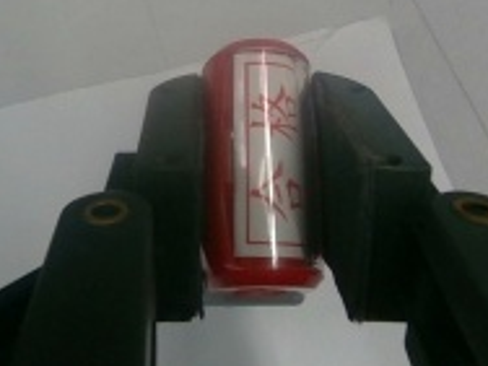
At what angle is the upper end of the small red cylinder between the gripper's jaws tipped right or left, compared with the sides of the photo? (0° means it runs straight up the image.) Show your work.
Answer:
Ends: upper (252, 40); lower (254, 299)
Result: 0 degrees
